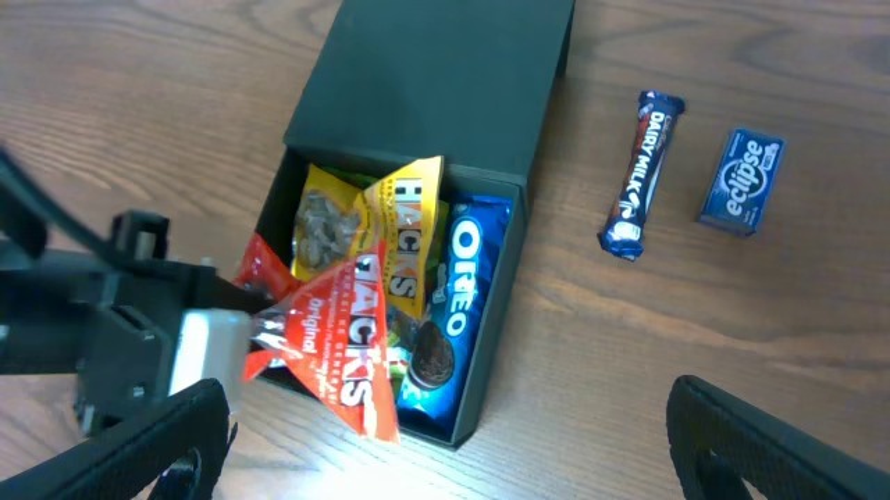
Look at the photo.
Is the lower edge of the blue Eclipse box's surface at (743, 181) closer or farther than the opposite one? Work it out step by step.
Normal (right, down, forward): [-0.21, -0.24, -0.95]
Result: closer
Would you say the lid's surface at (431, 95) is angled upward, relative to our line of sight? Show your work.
Normal (right, down, forward): [-0.20, -0.31, -0.93]
Result: yes
